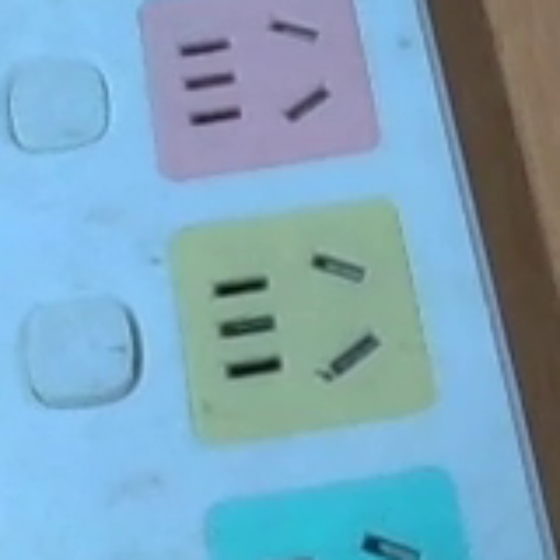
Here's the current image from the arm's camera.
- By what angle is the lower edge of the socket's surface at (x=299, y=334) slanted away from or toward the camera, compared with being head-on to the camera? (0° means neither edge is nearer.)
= Toward the camera by 22°
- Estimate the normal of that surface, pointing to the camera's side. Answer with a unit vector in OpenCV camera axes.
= (-0.05, -0.41, -0.91)
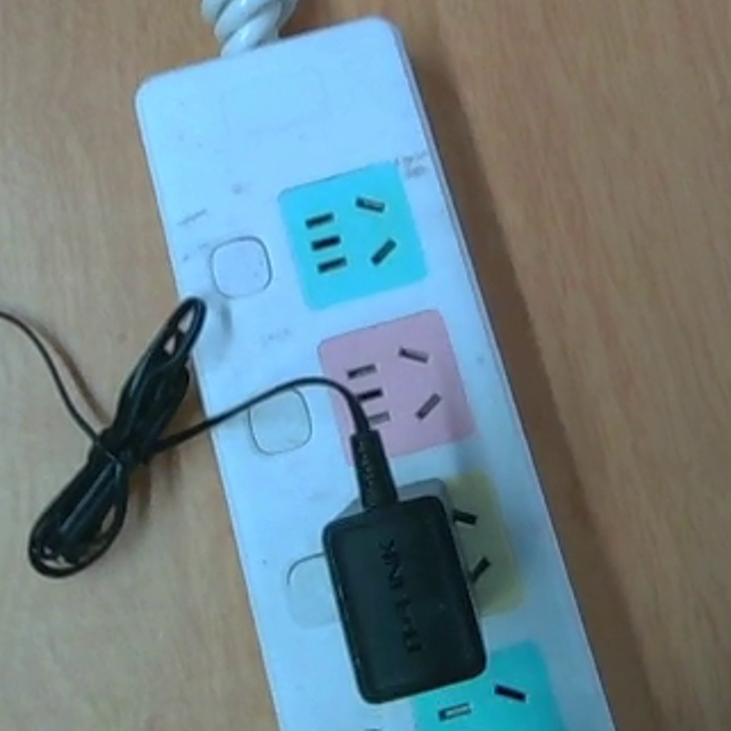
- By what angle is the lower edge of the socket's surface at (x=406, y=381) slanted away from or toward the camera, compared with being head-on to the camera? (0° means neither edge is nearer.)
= Toward the camera by 1°
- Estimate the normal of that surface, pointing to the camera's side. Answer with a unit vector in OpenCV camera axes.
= (-0.02, -0.03, -1.00)
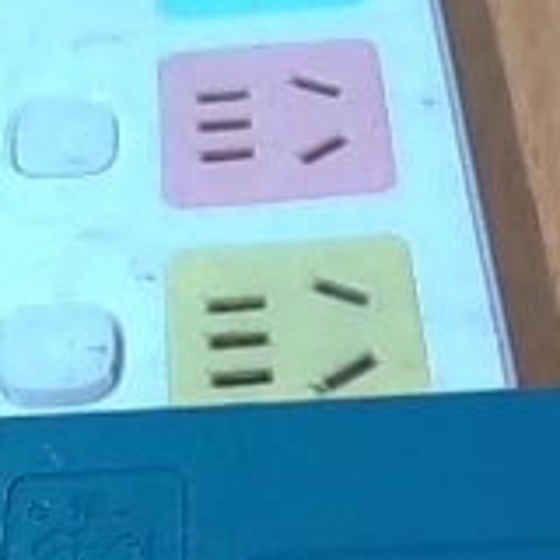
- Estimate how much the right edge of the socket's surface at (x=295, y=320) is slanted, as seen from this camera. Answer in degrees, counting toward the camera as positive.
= 3
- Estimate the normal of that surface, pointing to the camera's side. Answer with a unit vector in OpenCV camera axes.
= (-0.05, -0.67, -0.74)
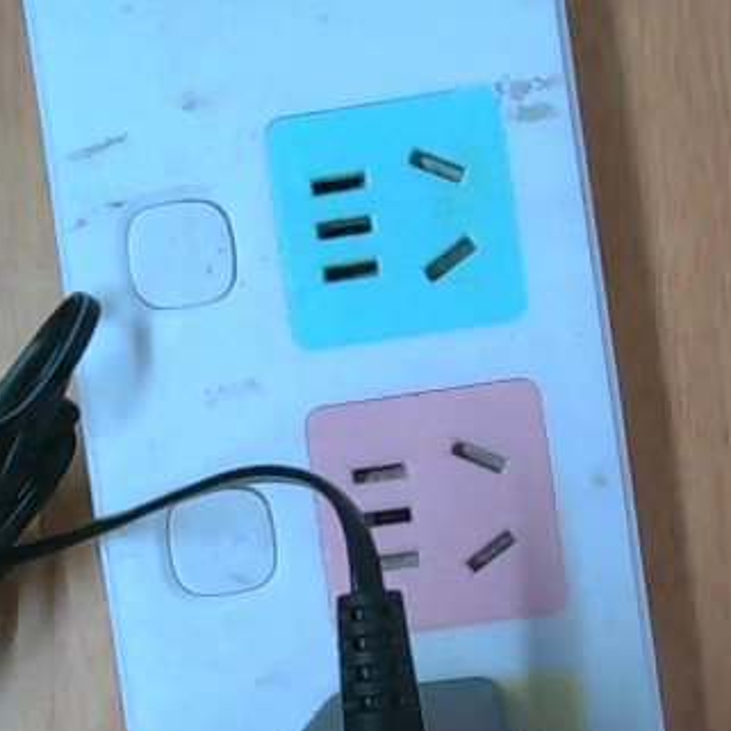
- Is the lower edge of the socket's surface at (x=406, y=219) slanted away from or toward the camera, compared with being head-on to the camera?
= Toward the camera
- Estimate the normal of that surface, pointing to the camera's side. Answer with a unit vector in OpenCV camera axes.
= (-0.03, -0.18, -0.98)
